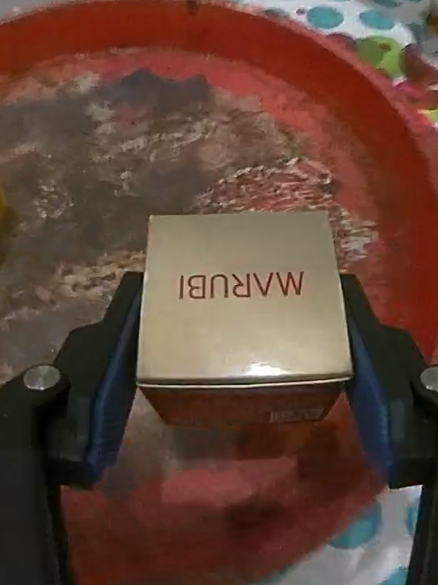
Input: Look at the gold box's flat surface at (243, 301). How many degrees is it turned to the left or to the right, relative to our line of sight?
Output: 0 deg
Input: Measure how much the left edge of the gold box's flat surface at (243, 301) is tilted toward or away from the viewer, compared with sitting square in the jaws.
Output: 1 deg away from the viewer
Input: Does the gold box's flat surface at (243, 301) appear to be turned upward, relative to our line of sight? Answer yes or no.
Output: yes
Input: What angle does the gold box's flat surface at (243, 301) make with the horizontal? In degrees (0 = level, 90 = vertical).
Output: 3 deg
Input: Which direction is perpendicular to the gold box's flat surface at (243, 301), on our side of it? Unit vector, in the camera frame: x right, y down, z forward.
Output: (-0.05, -0.44, -0.90)
